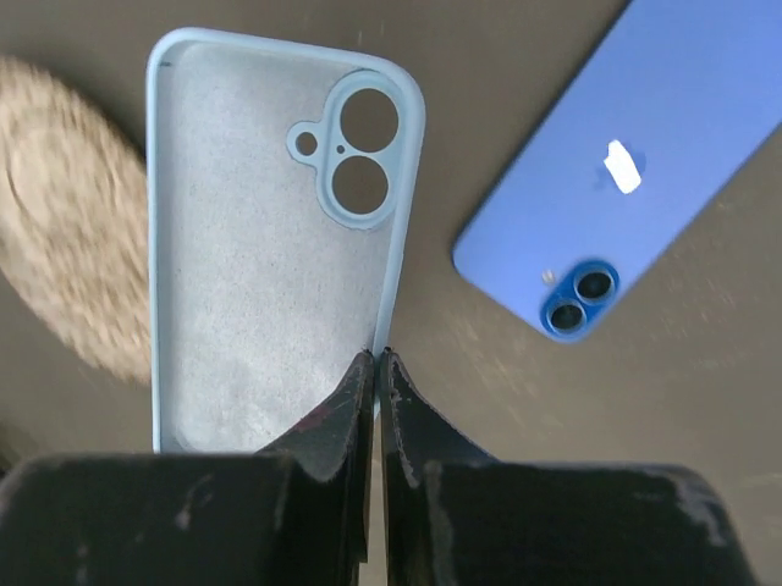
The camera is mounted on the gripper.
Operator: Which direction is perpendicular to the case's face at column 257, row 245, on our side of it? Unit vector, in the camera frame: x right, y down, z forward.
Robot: (-0.06, 0.29, -0.96)
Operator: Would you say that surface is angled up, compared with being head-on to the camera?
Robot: no
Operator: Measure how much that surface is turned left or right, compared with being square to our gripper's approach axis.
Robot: 5 deg left
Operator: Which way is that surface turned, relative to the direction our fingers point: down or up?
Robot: up
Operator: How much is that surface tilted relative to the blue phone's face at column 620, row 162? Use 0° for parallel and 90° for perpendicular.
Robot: 9 deg
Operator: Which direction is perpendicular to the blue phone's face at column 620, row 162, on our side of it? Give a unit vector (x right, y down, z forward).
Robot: (-0.22, 0.29, -0.93)
